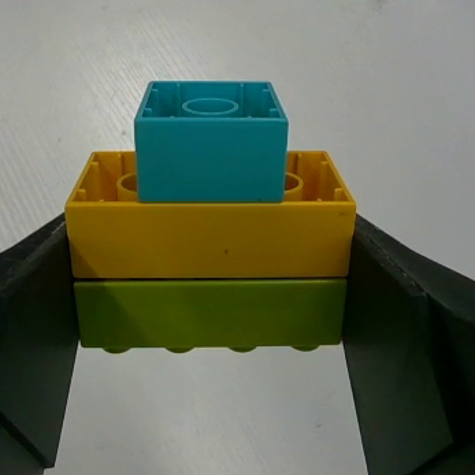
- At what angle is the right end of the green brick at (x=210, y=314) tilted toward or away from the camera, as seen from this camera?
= 1° away
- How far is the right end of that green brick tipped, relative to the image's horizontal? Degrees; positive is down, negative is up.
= -1
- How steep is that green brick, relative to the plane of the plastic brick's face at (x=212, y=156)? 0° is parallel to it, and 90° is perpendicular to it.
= 0°
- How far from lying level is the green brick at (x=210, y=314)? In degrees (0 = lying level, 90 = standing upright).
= 10°
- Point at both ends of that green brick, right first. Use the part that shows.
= (x=347, y=312) and (x=73, y=315)
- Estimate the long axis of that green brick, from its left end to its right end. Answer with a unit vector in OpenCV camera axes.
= (1.00, -0.01, 0.07)
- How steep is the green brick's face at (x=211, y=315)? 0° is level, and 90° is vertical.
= 47°
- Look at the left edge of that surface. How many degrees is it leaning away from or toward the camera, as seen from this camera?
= 1° toward
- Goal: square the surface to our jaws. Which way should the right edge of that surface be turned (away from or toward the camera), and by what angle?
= Turn it 2° toward the camera
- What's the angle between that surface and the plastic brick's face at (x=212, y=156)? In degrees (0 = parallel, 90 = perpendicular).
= 1°
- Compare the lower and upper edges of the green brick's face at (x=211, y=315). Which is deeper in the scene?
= Lower
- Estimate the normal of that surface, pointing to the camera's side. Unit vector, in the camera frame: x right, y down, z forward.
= (0.06, 0.55, -0.84)
